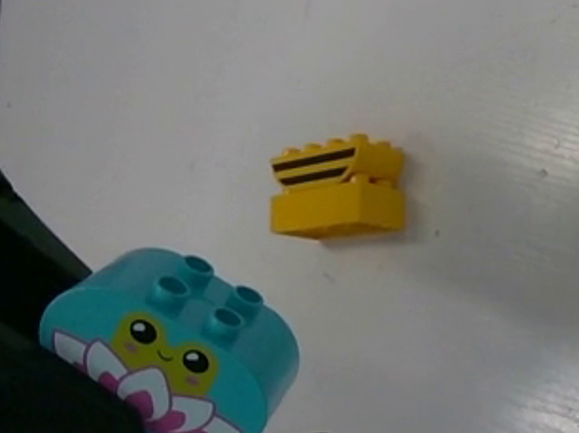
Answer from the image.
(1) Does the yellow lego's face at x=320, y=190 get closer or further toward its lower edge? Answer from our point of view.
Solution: closer
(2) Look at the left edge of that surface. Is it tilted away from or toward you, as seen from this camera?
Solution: away
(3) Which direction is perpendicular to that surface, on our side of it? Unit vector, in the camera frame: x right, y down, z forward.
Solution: (-0.76, -0.14, -0.63)
